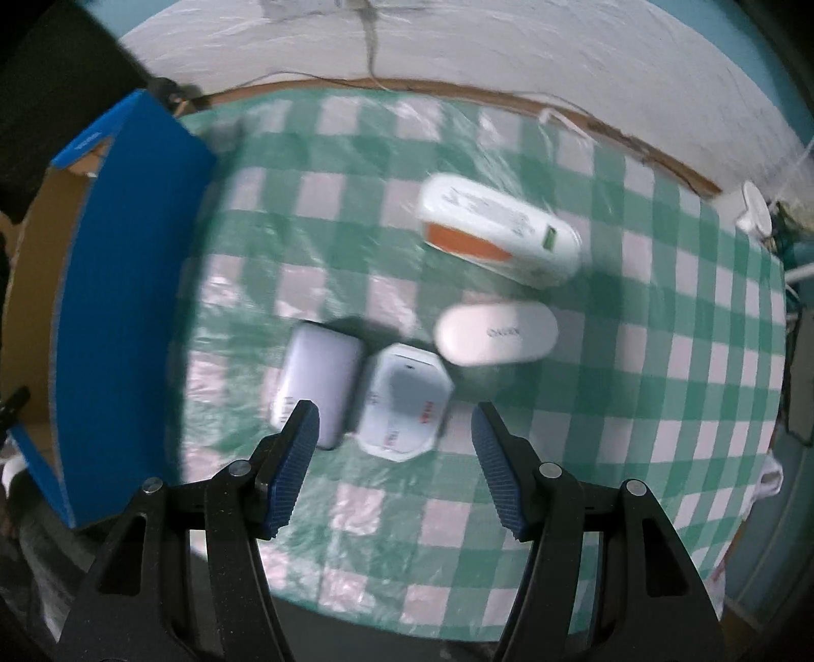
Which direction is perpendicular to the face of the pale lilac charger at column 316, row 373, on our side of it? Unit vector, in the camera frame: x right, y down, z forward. [0.09, -0.01, -1.00]
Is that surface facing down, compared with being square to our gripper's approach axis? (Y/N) N
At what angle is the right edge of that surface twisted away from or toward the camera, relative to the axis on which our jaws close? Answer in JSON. {"direction": "away", "degrees": 3}
